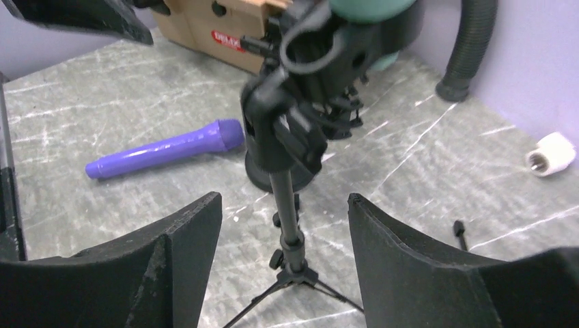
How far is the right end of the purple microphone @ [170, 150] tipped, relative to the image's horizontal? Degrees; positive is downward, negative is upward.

-16

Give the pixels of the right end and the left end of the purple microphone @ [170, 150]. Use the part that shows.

[242, 130] and [86, 173]

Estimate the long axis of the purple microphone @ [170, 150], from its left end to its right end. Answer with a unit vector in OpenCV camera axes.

(0.96, -0.27, 0.01)

